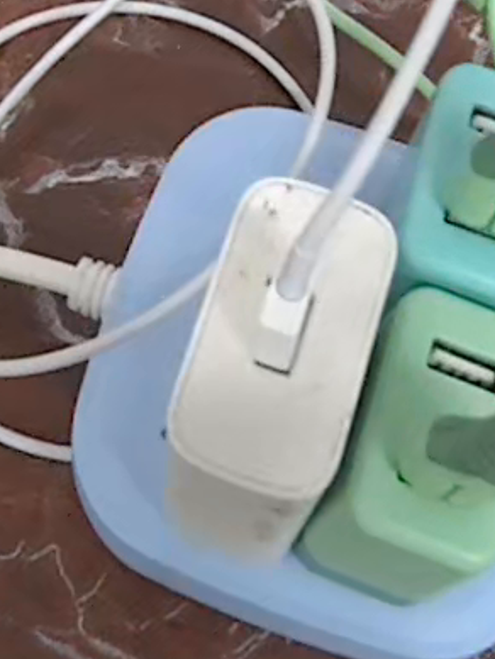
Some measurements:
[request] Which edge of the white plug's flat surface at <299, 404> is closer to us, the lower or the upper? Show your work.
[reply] Normal (right, down, forward): [0.04, -0.33, -0.94]
Result: Lower.
